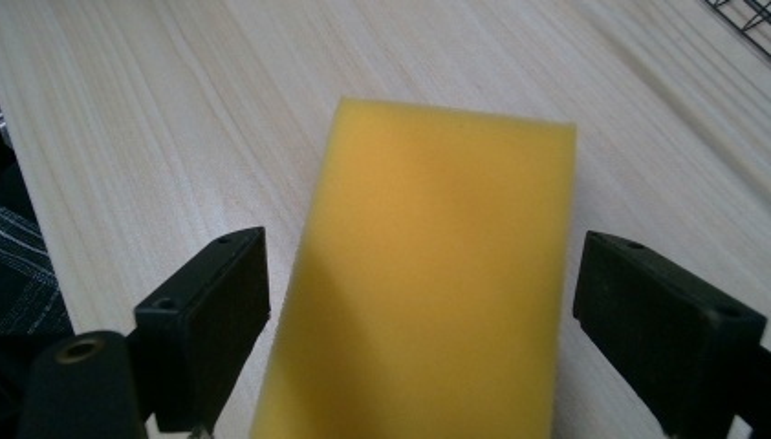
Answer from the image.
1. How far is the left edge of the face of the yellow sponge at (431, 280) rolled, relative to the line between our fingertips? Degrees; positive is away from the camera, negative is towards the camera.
7
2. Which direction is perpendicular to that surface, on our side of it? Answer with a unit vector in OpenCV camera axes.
[-0.10, -0.26, -0.96]
